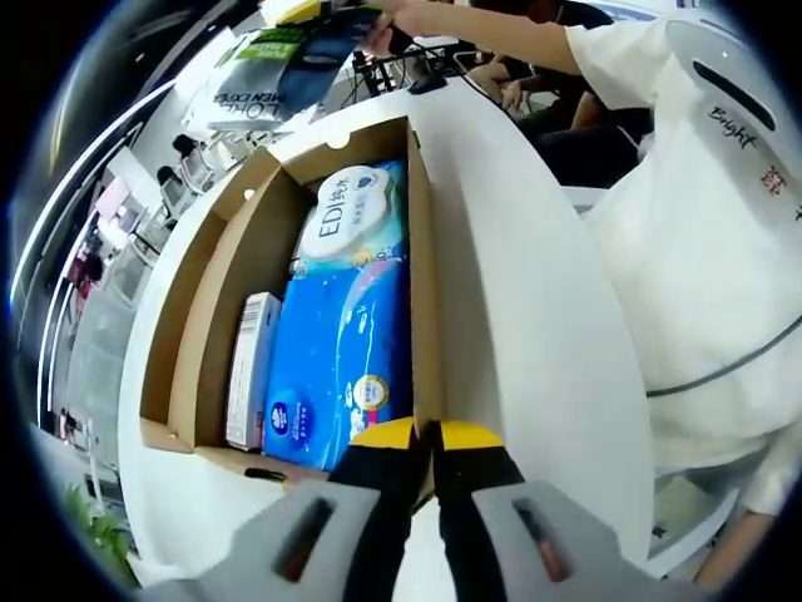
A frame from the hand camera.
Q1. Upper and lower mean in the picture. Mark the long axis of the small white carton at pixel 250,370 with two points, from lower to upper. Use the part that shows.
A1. 242,449 and 267,292

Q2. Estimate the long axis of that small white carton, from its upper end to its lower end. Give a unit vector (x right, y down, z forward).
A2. [-0.01, 0.87, -0.49]

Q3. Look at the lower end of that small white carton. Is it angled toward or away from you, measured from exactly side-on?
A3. Toward.

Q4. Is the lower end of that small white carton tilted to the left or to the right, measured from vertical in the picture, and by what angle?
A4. Left by 9 degrees.

